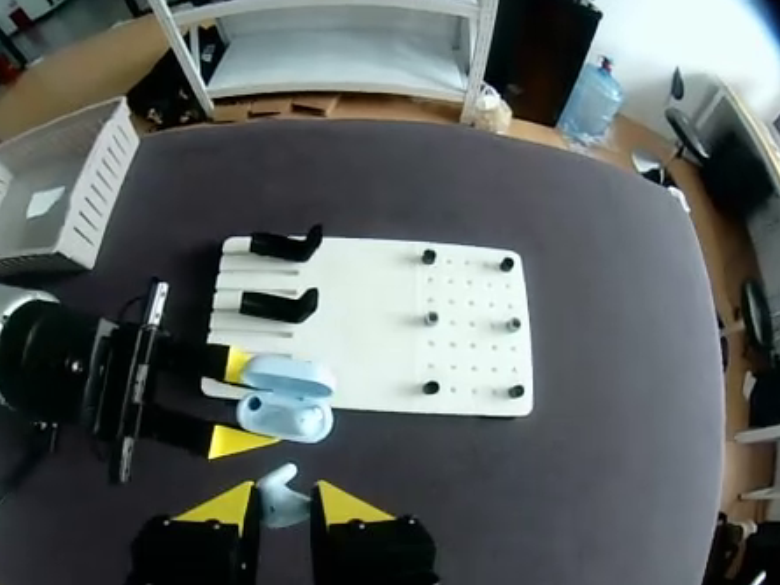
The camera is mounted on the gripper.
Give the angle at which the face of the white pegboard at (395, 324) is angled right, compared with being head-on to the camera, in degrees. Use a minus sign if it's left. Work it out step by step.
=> Normal (right, down, forward): (0.09, -0.38, -0.92)
Result: 7
